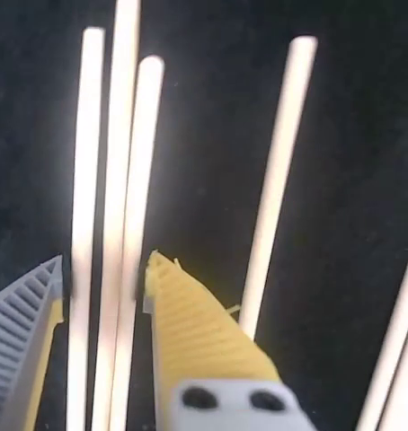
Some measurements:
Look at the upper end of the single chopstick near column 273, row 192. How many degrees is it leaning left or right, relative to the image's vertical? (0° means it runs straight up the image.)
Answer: right by 11°
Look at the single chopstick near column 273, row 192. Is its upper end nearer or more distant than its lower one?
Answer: nearer
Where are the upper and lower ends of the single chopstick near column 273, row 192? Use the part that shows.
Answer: column 304, row 36 and column 245, row 337
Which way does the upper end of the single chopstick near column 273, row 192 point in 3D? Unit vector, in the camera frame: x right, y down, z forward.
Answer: [0.14, -0.95, -0.27]
